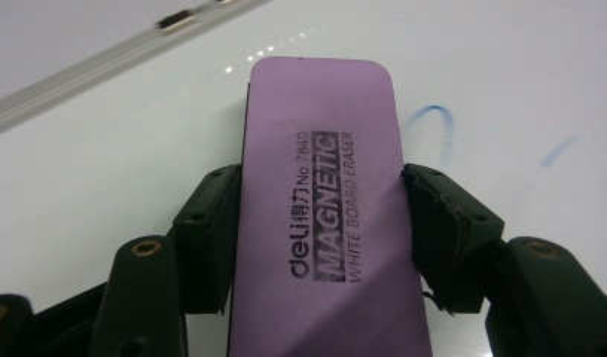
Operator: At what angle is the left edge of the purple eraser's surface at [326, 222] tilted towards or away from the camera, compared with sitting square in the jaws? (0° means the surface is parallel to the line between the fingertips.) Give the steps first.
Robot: Normal (right, down, forward): x=0.09, y=-0.39, z=-0.91
Line between the fingertips: x=1.00, y=0.00, z=0.04
Result: towards by 4 degrees
